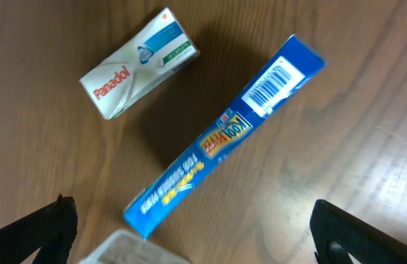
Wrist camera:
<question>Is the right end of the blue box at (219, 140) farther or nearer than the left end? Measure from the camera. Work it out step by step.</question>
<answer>Ends: right (310, 48); left (132, 227)
Axis, left to right (right, down, forward): x=0.68, y=-0.71, z=-0.20
Result: nearer</answer>
